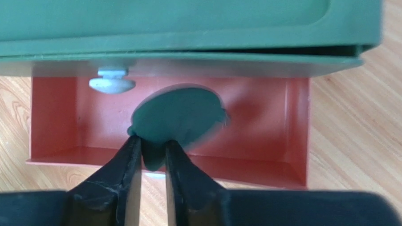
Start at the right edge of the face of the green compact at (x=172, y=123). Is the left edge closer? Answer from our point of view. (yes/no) Yes
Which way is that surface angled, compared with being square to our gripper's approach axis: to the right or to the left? Right
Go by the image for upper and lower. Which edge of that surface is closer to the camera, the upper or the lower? Upper
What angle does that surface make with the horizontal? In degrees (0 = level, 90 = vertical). 30°
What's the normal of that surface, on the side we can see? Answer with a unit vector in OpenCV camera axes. [0.32, 0.19, -0.93]
